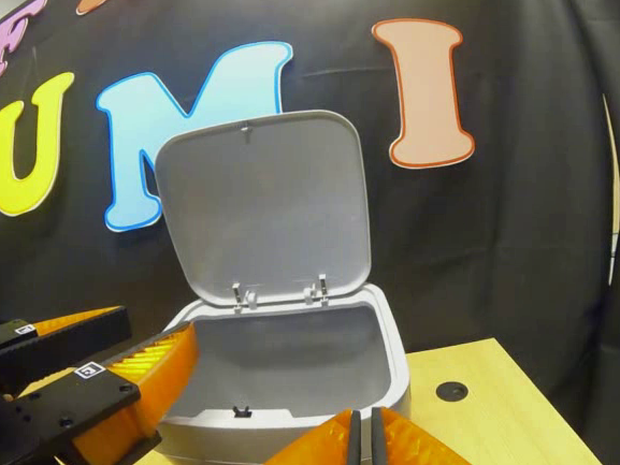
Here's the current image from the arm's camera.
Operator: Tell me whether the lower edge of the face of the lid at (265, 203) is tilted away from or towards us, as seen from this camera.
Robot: Away
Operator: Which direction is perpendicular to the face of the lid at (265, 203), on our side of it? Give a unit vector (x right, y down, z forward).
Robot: x=-0.04, y=0.37, z=-0.93
